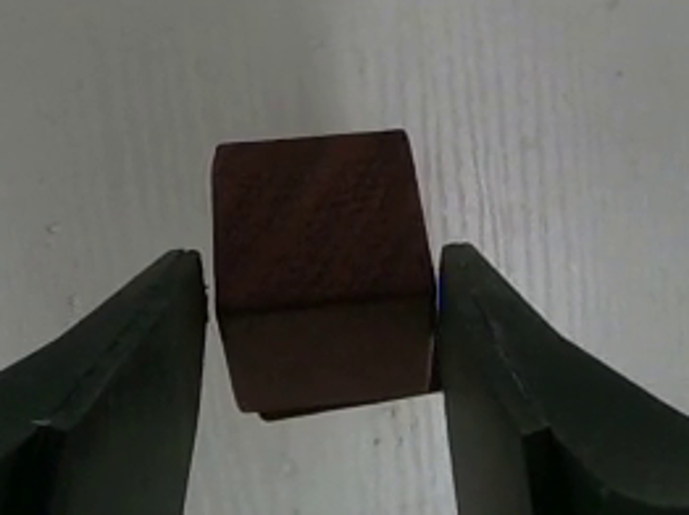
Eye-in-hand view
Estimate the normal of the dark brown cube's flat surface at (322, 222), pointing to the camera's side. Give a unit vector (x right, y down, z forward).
[0.02, -0.39, -0.92]

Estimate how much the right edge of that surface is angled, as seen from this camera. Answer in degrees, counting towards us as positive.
0

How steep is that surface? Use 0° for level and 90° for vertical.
34 degrees

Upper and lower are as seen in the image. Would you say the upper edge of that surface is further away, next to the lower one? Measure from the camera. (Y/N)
Y

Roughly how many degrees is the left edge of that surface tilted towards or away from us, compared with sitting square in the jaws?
3 degrees towards

